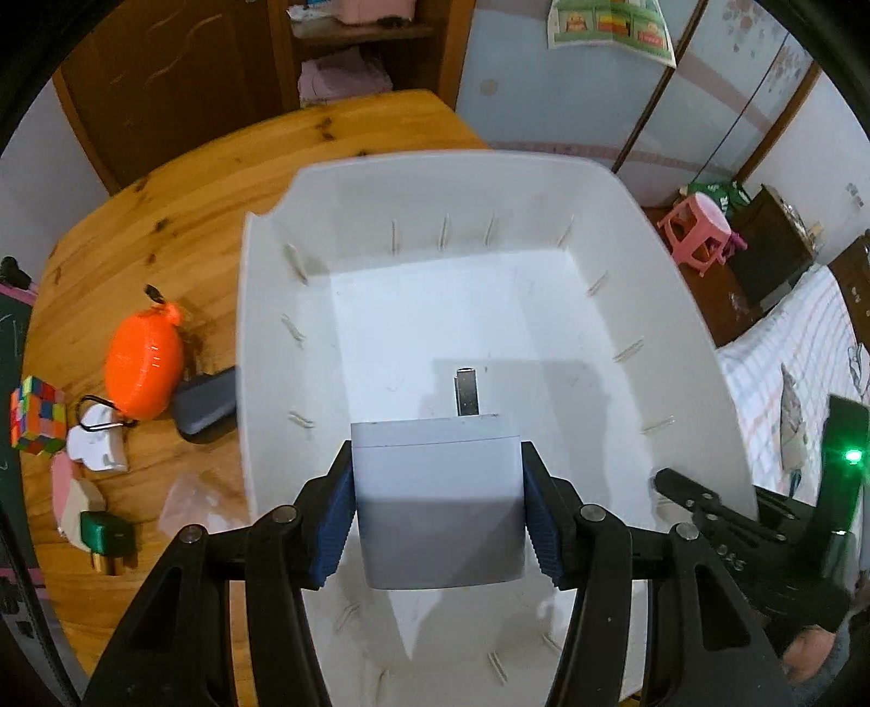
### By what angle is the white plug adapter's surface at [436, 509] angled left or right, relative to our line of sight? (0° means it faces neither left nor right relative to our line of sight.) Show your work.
Normal (right, down, forward): (-0.01, -0.32, -0.95)
Result: 0°

